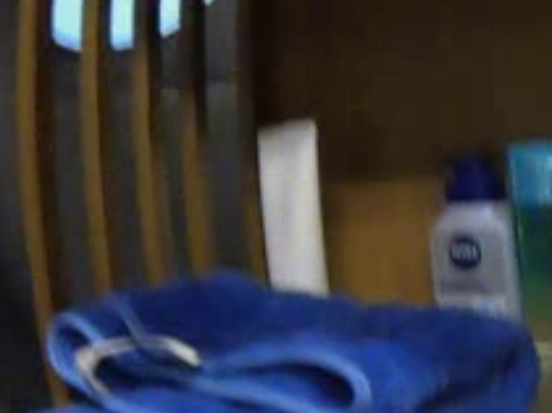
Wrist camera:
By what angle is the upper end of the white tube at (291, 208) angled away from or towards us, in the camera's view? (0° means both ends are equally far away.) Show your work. Ends: upper (287, 120); lower (299, 295)
Axis, lower to upper (right, down, forward): [-0.08, -1.00, 0.02]
Result: Away by 1°.
